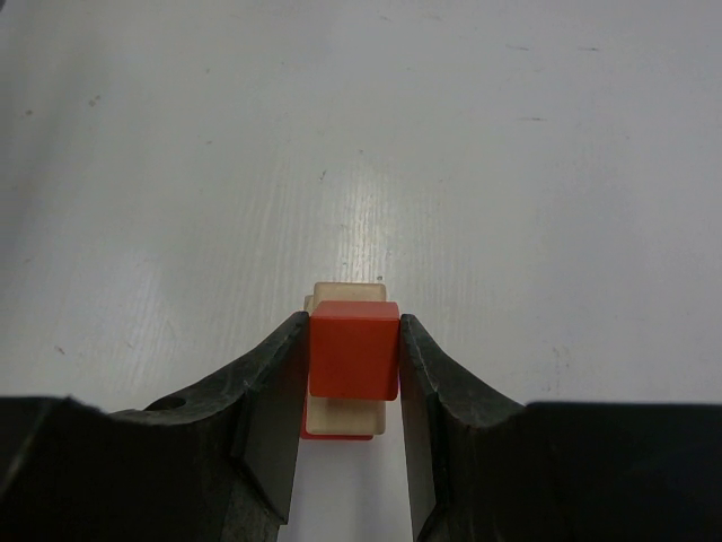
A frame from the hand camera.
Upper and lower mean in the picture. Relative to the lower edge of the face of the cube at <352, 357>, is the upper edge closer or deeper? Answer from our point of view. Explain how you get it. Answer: Normal (right, down, forward): x=-0.04, y=0.15, z=-0.99
Result: closer
